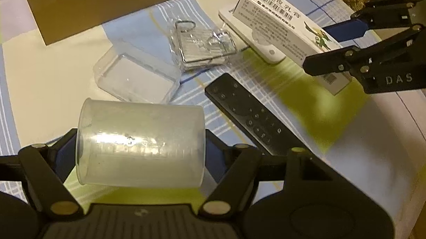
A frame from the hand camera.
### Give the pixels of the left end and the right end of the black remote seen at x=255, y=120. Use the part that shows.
x=211, y=81 and x=297, y=160

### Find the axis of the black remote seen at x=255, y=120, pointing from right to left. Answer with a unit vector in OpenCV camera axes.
x=-0.71, y=-0.67, z=0.19

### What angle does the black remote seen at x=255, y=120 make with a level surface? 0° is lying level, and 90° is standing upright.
4 deg

